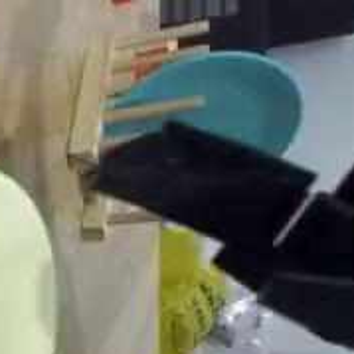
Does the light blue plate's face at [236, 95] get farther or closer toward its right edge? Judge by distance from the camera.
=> Farther
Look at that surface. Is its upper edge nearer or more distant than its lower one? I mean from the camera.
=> Nearer
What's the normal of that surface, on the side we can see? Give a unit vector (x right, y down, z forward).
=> (0.12, 0.67, -0.73)
